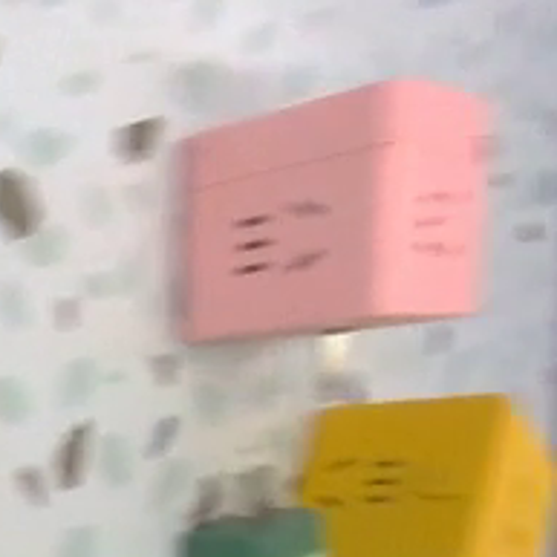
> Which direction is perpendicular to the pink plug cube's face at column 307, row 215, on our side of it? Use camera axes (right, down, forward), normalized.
x=-0.45, y=-0.02, z=-0.89
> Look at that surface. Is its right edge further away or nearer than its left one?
Nearer.
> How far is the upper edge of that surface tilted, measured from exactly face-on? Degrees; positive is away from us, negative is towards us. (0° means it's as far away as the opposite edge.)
4
